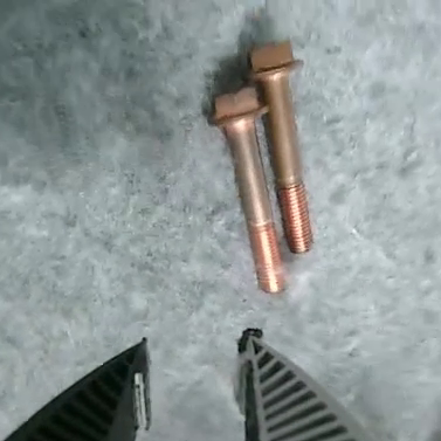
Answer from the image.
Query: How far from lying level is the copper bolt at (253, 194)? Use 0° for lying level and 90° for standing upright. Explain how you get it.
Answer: Ends: upper (232, 91); lower (273, 293)
Axis, lower to upper (right, down, forward): [-0.22, -0.92, -0.32]
Up: [0.48, 0.08, -0.88]
Result: 6 degrees
